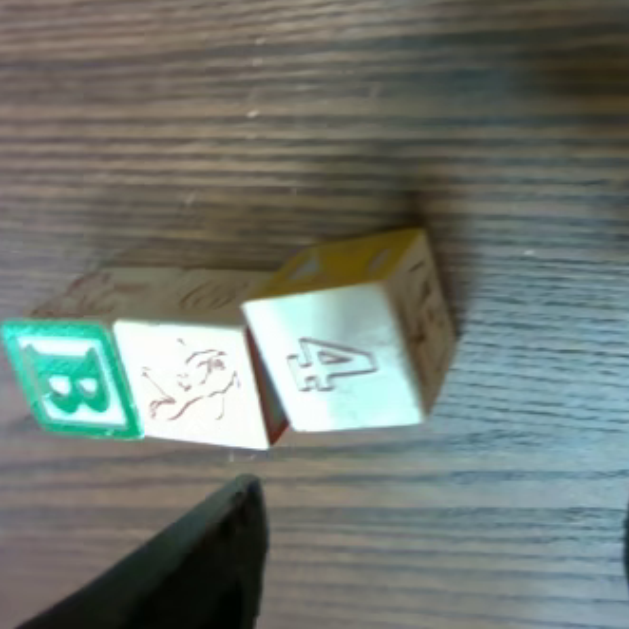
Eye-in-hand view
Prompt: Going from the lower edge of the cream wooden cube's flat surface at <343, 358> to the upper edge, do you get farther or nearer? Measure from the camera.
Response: Nearer.

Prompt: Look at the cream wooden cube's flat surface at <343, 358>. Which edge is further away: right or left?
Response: The left edge.

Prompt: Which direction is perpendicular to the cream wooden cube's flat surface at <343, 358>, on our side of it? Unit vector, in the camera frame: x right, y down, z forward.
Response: x=-0.37, y=0.40, z=-0.84

